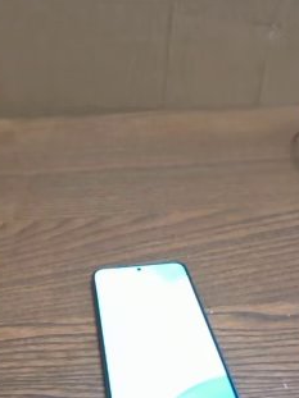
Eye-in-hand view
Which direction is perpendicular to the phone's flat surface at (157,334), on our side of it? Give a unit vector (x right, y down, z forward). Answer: [0.03, -0.81, -0.59]
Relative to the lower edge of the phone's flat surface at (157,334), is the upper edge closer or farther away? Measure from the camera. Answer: farther away
